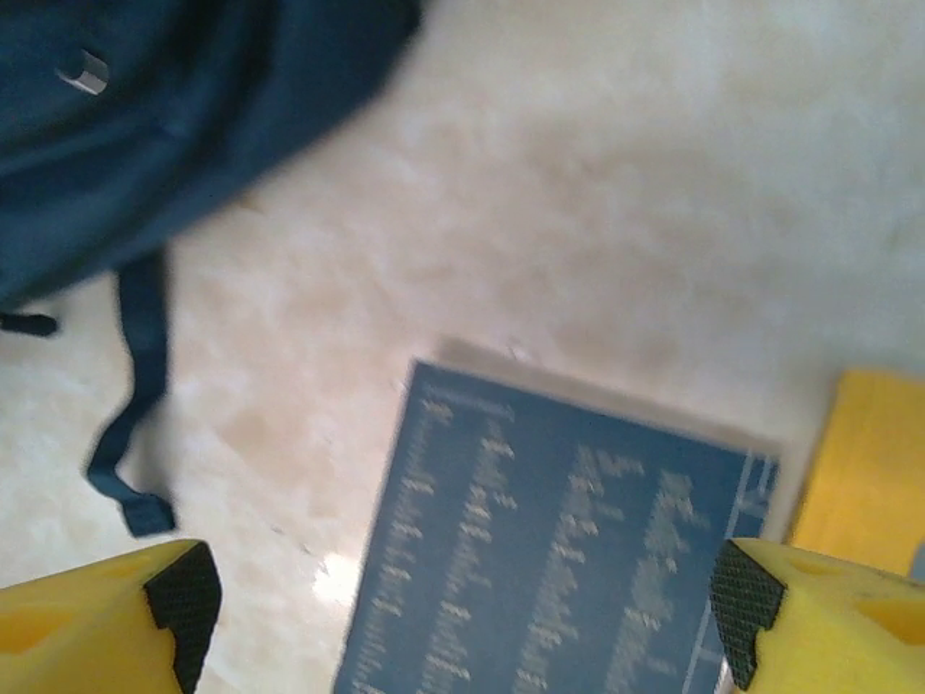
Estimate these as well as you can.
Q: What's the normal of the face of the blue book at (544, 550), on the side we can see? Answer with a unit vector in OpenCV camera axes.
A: x=-0.29, y=-0.05, z=-0.96
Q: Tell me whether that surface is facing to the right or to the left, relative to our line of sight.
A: To the left
